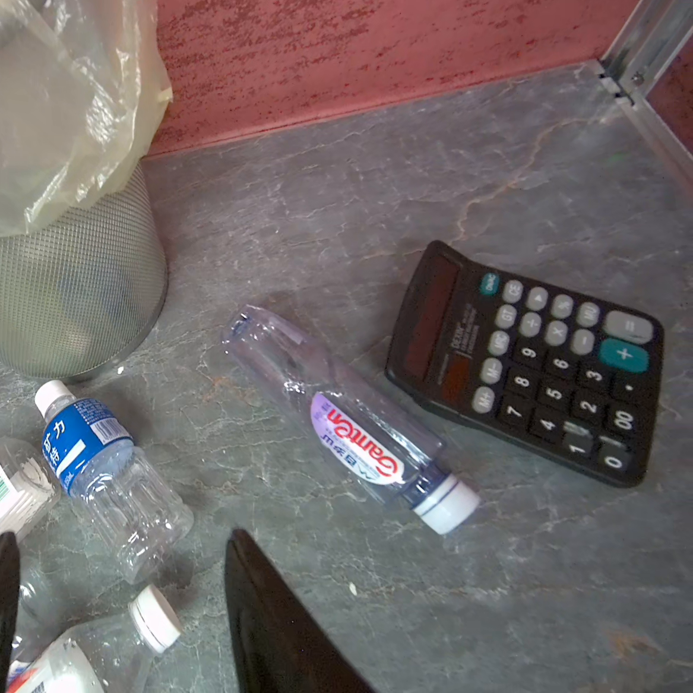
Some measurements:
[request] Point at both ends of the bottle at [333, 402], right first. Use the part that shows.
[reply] [465, 519] and [234, 315]
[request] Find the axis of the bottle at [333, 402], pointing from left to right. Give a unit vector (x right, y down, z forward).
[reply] x=0.75, y=0.61, z=-0.24
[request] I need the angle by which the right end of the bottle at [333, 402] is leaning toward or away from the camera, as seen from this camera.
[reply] toward the camera by 12 degrees
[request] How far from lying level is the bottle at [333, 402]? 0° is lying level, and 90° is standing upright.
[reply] 2 degrees
